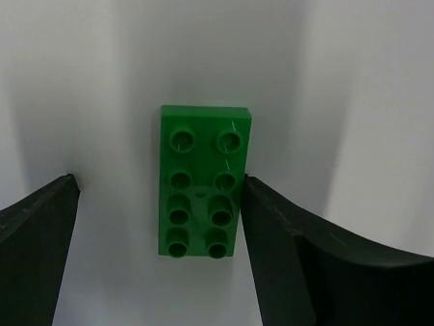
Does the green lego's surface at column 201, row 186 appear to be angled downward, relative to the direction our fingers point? No.
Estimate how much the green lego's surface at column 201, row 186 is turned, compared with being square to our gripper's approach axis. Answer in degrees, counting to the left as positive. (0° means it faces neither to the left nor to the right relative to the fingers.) 1
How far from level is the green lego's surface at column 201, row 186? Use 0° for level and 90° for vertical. 1°.
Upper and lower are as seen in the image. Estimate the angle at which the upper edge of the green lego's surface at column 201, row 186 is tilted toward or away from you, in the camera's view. Toward by 32°.
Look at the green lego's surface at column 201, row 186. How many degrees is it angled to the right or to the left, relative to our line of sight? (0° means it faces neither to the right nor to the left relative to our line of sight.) Right by 4°.
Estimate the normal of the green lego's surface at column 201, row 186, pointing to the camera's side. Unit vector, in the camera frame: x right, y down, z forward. [0.10, 0.48, -0.87]
